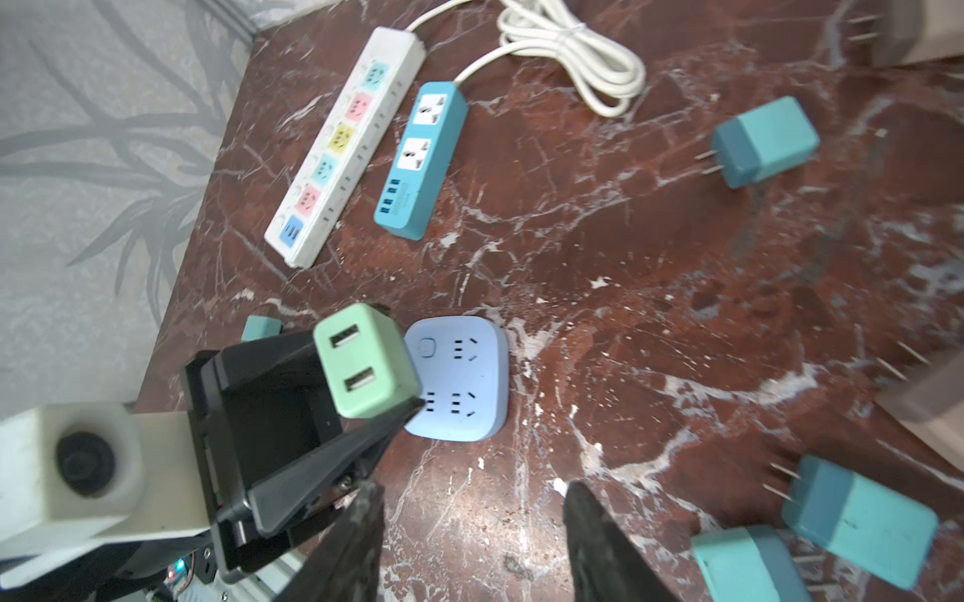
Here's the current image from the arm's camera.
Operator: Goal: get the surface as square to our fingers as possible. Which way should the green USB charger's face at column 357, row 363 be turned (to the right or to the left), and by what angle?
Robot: turn it 12 degrees to the right
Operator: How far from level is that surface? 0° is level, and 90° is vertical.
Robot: 17 degrees
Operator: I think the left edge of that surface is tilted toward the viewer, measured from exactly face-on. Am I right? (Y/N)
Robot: N
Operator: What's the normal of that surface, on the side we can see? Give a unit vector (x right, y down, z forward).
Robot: x=-0.12, y=-0.24, z=-0.96
